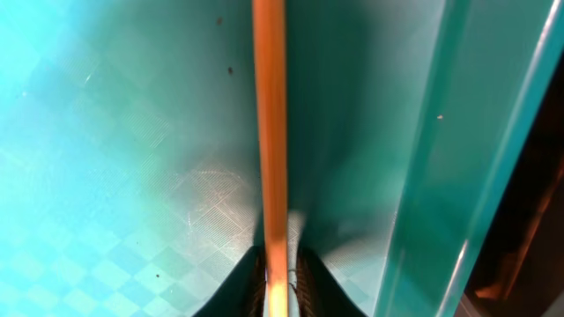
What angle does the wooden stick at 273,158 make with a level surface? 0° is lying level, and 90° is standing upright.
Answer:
4°
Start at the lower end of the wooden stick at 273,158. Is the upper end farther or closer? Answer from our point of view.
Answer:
closer
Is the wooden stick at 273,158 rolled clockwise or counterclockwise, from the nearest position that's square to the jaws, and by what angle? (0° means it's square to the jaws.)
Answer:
CCW by 2°
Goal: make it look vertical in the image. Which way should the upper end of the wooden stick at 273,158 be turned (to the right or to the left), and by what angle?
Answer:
turn it right by 2°
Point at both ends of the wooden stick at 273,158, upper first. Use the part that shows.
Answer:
267,0 and 278,316
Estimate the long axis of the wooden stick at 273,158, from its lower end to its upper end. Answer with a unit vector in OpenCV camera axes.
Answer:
[-0.02, -0.94, -0.34]
